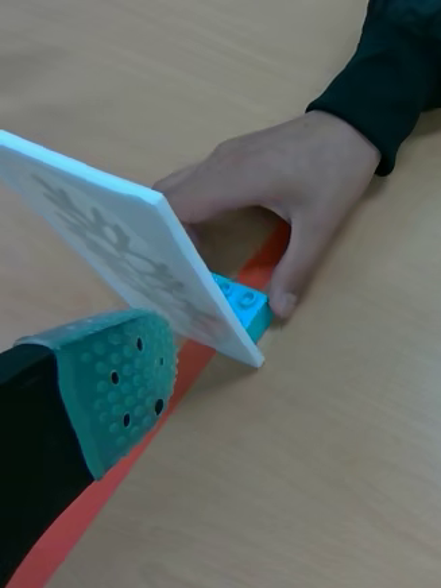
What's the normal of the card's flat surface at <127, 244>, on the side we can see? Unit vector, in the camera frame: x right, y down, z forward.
[-0.55, 0.79, -0.29]
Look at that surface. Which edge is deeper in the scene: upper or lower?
The lower edge
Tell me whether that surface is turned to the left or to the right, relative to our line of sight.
To the left
